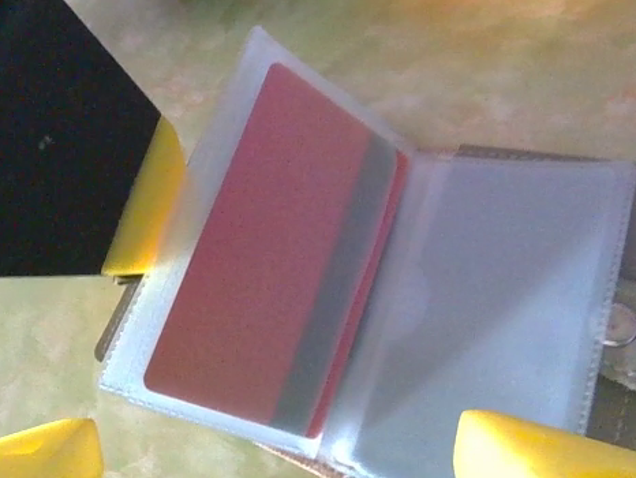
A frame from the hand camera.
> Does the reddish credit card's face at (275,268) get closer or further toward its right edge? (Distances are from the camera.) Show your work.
Normal (right, down, forward): (0.69, 0.04, -0.72)
Result: Further
